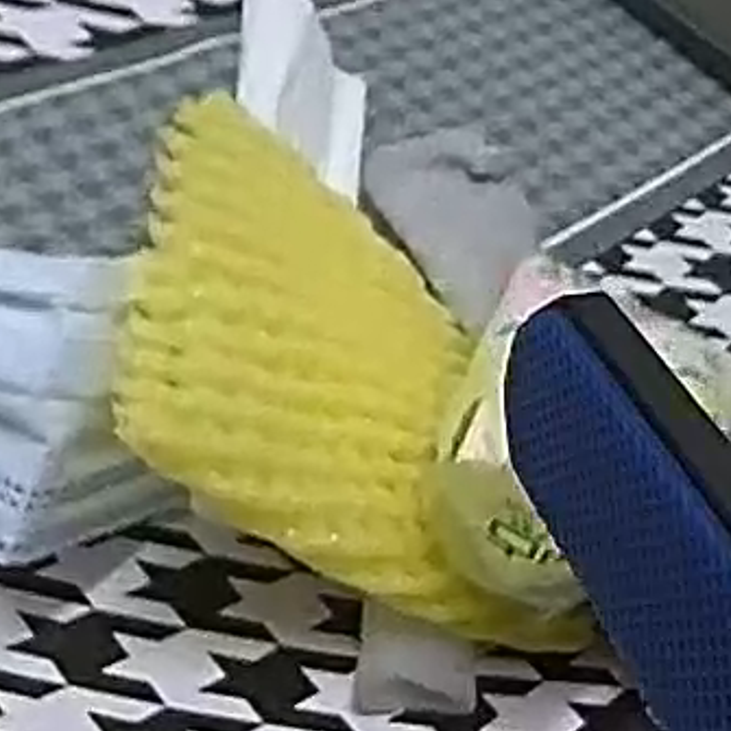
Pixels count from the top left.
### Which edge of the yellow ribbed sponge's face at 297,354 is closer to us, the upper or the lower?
the lower edge

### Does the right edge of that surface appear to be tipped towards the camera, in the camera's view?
no

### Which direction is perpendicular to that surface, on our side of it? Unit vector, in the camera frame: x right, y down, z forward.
x=0.74, y=-0.34, z=-0.58

